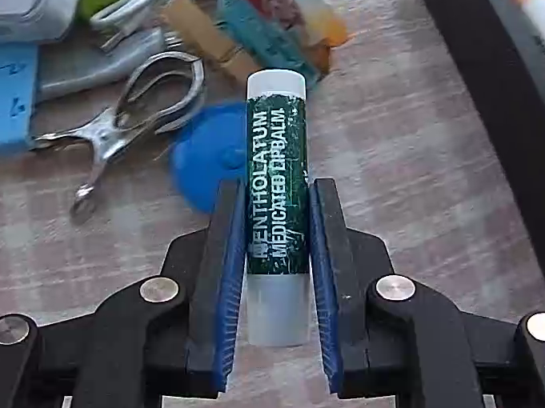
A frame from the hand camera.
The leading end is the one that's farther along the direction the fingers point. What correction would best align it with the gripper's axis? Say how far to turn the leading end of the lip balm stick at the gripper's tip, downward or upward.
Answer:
Turn it downward by 53°.
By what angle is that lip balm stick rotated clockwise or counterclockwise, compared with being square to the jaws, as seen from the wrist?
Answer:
Counterclockwise by 2°.
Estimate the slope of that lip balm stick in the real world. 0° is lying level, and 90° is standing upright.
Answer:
6°.
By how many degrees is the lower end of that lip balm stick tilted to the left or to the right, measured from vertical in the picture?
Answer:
To the right by 1°.
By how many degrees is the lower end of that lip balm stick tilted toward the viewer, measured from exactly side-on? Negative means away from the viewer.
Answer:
5
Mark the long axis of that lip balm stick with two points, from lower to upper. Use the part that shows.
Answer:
(281,348) and (274,68)
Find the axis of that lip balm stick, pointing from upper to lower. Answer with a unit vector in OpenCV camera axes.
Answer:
(0.02, 1.00, -0.10)
